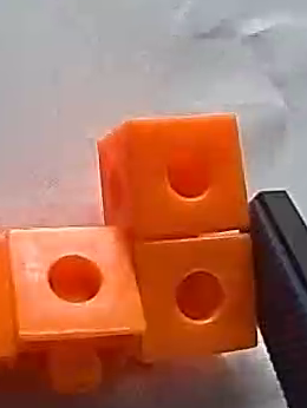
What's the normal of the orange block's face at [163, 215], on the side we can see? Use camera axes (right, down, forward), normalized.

x=0.23, y=-0.17, z=-0.96

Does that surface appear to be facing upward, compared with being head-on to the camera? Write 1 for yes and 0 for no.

1

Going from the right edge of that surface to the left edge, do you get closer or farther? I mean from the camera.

Closer.

